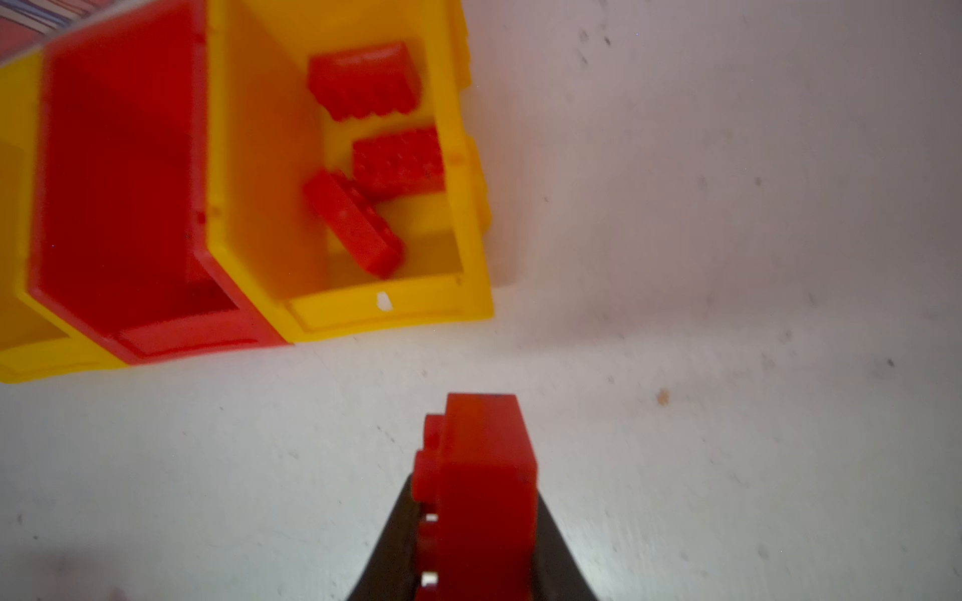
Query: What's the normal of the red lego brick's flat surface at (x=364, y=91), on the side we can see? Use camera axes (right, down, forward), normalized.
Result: x=-0.03, y=0.93, z=-0.36
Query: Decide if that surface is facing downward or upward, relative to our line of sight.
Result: Down
